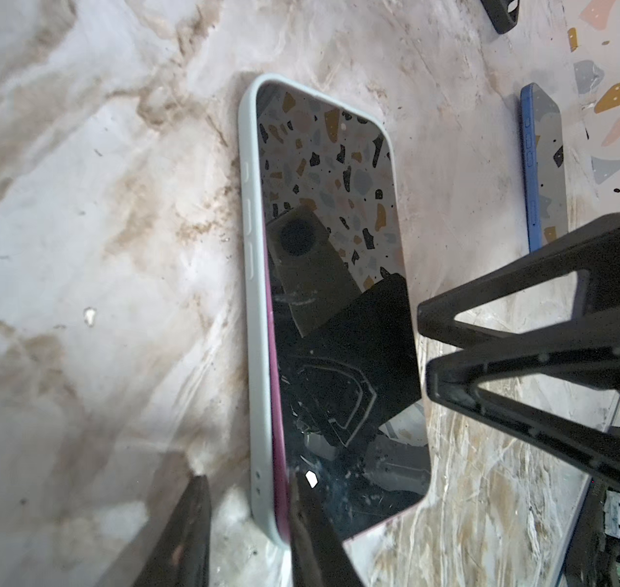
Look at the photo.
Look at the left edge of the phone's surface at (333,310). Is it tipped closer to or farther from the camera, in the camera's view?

closer

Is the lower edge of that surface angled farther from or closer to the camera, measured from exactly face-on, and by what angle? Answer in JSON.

{"direction": "closer", "degrees": 10}

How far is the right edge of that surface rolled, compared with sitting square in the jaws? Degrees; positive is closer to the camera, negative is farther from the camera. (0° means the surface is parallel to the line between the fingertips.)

-30

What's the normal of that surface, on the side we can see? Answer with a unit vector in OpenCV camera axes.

(0.65, -0.16, -0.74)

